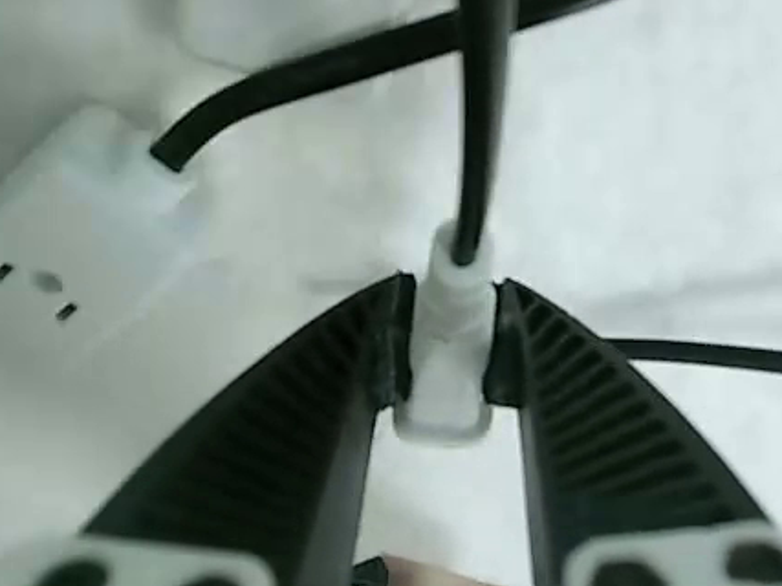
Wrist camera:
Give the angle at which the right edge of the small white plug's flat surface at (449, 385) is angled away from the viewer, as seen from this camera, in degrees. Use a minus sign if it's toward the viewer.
0

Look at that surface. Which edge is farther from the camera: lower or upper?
lower

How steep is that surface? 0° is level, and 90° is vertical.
15°

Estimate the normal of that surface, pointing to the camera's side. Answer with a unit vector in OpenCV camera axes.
[-0.06, 0.49, -0.87]

